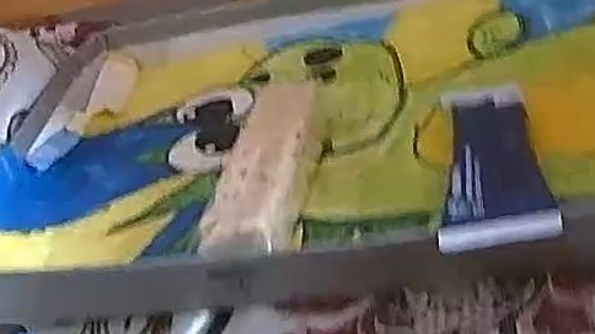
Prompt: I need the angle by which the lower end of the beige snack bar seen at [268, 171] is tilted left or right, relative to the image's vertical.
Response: 20° left.

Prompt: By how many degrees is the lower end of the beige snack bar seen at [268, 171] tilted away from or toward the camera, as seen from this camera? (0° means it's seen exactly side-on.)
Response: 49° toward the camera.

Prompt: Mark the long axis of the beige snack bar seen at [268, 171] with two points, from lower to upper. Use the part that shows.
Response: [233, 268] and [304, 75]

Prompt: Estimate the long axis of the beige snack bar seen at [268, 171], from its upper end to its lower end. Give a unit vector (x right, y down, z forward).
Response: [-0.21, 0.63, -0.75]

